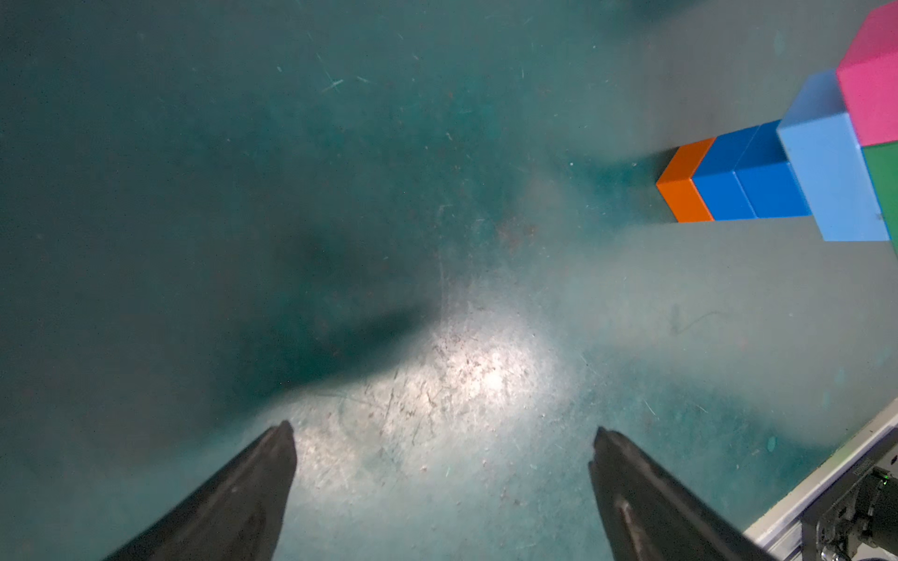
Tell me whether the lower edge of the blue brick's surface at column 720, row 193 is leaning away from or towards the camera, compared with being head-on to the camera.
Away.
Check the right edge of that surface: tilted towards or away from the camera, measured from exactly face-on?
Towards.
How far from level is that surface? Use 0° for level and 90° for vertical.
84°.
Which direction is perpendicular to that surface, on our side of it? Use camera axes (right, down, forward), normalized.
(-0.73, 0.67, -0.12)
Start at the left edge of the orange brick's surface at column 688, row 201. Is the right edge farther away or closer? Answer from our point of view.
Closer.
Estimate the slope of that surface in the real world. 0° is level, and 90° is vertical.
85°.
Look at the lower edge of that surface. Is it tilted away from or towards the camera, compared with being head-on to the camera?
Away.
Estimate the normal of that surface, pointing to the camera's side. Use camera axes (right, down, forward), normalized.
(-0.69, 0.71, -0.12)
